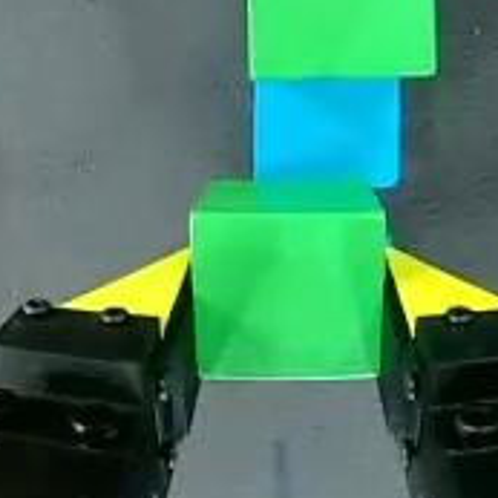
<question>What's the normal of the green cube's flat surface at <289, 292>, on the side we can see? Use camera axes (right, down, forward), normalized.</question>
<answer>(0.01, 0.19, -0.98)</answer>
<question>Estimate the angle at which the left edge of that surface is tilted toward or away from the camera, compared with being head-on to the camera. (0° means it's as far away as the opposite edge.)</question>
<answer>5 deg toward</answer>
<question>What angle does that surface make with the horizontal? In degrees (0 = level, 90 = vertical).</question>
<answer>10 deg</answer>
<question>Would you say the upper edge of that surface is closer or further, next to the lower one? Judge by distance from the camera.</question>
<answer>closer</answer>
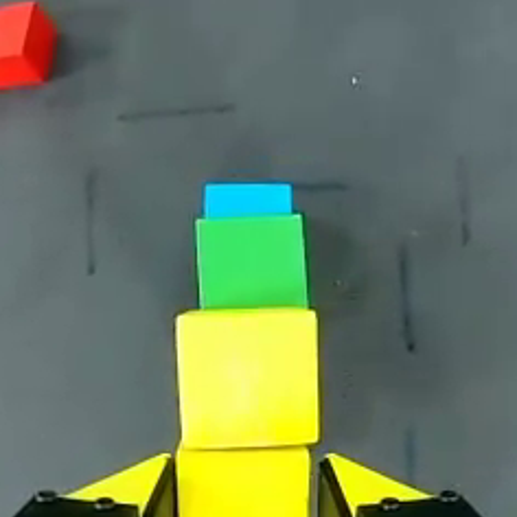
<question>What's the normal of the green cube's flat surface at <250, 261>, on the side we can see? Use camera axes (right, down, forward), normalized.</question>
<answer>(0.05, -0.09, -1.00)</answer>
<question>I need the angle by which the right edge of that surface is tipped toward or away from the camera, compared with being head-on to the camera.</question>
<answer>2 deg away</answer>
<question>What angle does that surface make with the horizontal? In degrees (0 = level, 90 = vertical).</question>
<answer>0 deg</answer>
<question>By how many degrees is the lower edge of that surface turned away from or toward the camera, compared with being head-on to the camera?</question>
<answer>5 deg toward</answer>
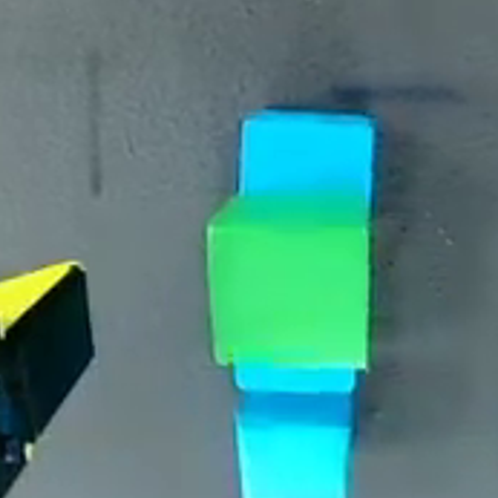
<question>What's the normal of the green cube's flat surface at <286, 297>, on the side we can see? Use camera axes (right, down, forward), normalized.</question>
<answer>(-0.18, 0.30, -0.94)</answer>
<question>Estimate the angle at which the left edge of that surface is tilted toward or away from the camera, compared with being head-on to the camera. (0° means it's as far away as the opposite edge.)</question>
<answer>7 deg away</answer>
